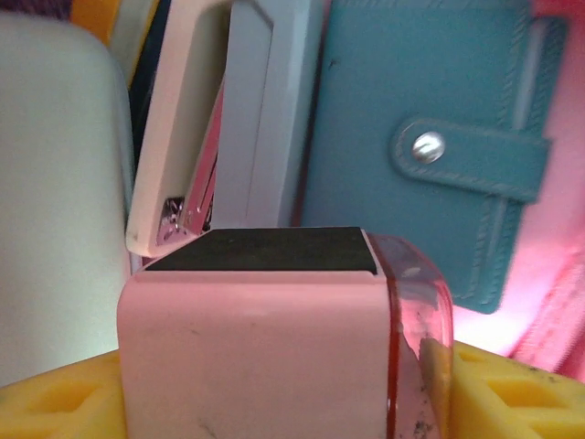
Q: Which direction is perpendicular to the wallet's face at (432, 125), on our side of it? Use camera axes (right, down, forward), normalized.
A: (-0.33, 0.06, -0.94)
